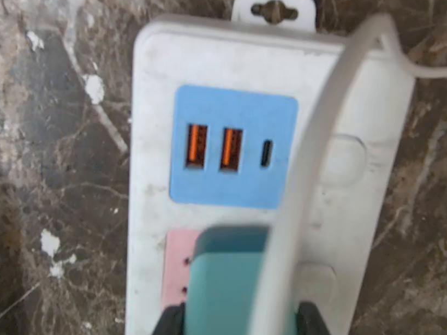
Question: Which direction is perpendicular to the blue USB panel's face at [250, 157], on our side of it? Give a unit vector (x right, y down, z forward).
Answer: [0.01, 0.45, -0.89]

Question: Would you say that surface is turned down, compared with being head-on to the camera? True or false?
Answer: true

